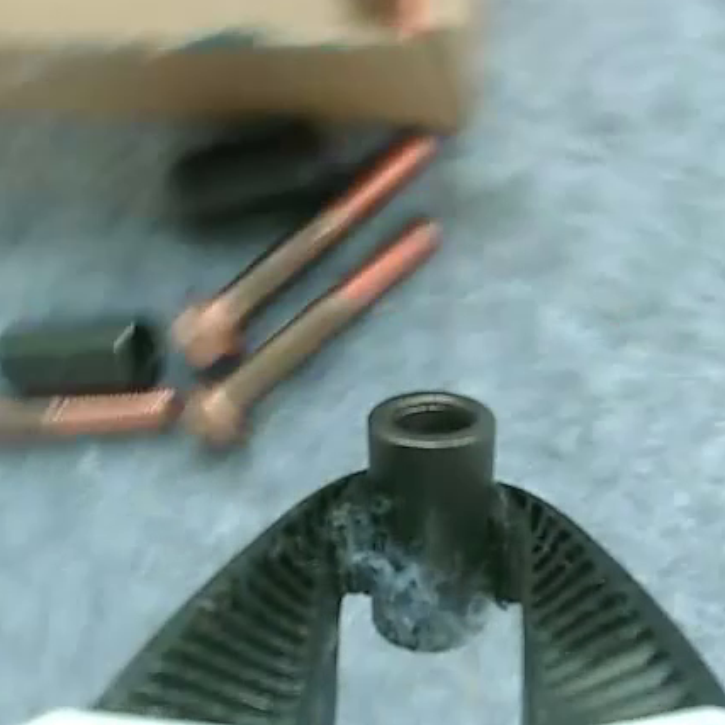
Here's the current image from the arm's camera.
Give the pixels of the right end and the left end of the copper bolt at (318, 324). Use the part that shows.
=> (438, 224) and (191, 430)
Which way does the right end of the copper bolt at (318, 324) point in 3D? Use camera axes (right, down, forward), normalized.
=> [0.76, -0.65, -0.07]
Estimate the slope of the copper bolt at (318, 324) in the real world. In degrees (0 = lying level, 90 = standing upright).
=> 6°
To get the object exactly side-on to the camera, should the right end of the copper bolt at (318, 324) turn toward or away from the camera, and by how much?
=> turn it 5° away from the camera
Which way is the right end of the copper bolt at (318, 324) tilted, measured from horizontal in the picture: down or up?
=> up
